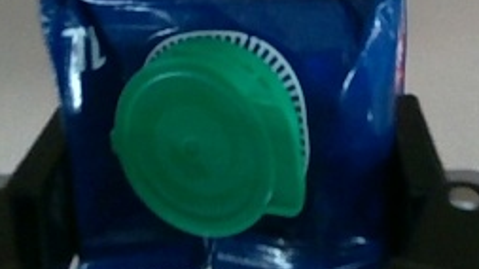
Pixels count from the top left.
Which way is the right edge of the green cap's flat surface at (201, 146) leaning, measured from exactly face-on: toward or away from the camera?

toward

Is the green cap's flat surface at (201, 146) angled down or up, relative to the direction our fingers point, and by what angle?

5° down

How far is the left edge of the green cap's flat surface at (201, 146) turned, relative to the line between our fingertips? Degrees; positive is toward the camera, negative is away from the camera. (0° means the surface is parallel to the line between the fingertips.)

-10

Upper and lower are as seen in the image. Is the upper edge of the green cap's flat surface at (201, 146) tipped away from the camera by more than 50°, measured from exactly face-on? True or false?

false

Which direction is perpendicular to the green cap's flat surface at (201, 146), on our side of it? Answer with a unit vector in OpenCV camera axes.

(-0.22, 0.53, -0.82)

